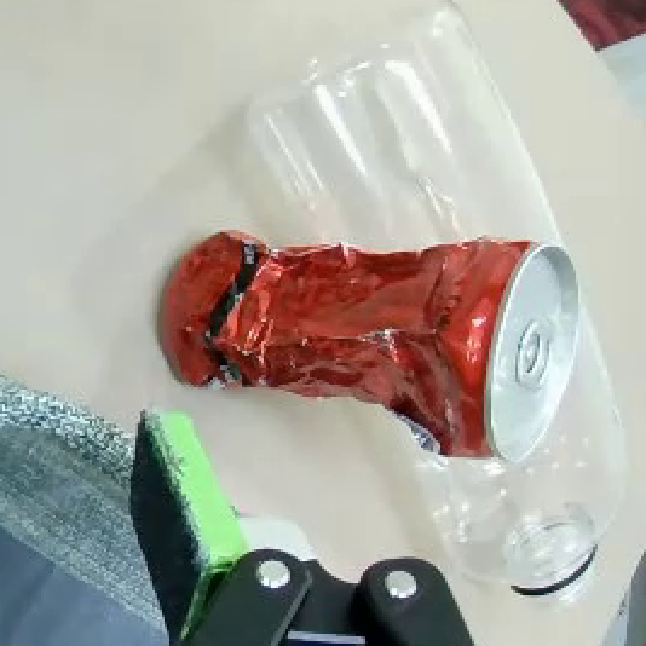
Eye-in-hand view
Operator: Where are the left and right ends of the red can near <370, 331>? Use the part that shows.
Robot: <164, 299> and <575, 361>
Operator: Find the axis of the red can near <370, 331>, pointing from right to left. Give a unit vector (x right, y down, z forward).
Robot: x=-0.72, y=-0.11, z=0.68
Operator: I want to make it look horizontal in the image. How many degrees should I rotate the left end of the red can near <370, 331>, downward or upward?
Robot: turn it down by 9°
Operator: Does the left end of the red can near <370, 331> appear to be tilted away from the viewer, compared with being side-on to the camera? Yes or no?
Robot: yes
